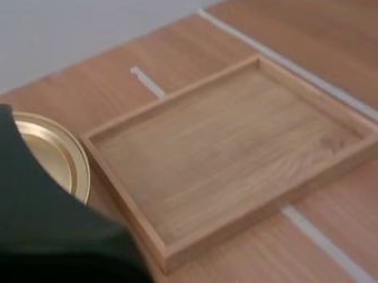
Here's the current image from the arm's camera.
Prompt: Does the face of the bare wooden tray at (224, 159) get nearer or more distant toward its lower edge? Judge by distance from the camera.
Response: Nearer.

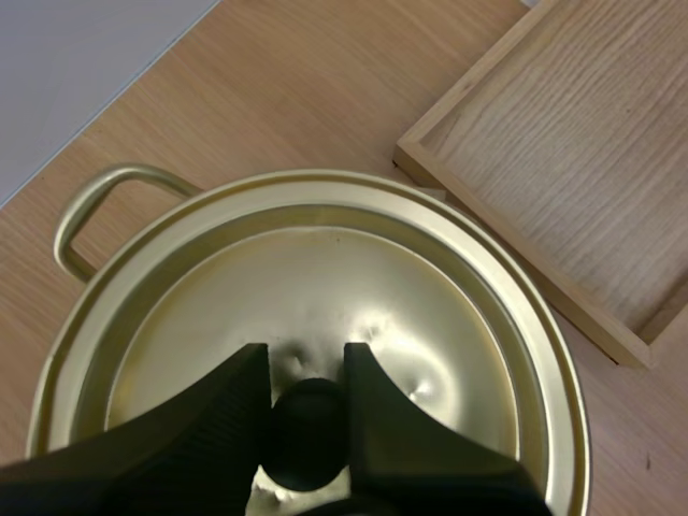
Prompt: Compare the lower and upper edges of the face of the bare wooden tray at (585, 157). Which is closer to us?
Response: The lower edge.

